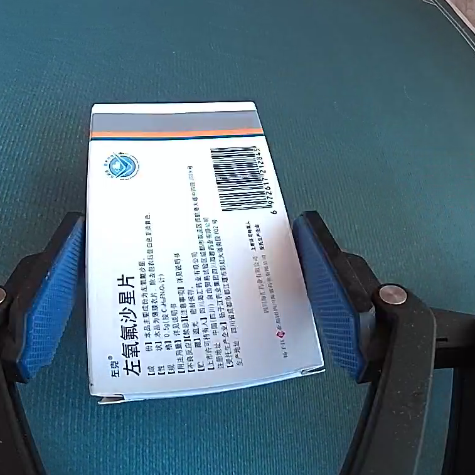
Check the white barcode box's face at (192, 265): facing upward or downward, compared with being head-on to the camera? Up.
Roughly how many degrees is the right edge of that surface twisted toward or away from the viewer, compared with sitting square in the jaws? Away by 7 deg.
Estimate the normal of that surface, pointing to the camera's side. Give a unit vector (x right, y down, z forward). [0.22, -0.35, -0.91]
